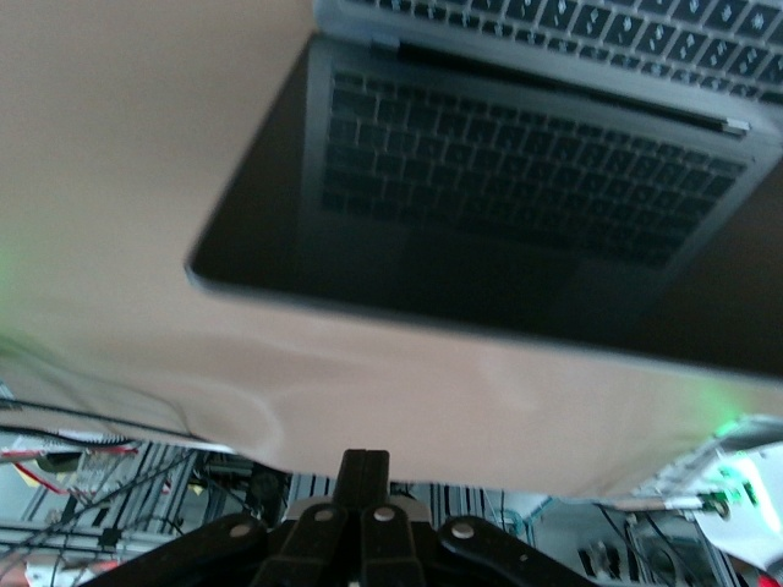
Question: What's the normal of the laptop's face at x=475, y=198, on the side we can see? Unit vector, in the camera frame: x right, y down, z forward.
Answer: (0.19, -0.72, -0.67)

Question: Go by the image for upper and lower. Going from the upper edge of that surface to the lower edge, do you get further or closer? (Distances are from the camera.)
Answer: Closer

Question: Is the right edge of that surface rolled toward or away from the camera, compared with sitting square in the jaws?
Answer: Away

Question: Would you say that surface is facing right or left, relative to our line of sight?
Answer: Right

